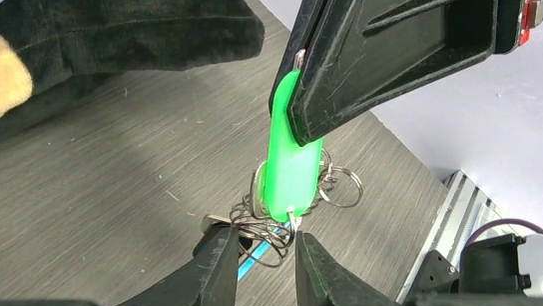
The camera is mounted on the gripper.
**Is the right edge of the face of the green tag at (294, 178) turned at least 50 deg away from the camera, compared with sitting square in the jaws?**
No

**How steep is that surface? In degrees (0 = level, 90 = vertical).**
50 deg

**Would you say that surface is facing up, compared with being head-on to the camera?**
No

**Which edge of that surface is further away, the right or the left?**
The right edge

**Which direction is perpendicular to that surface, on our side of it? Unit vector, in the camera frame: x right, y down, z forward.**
[0.56, 0.28, -0.78]

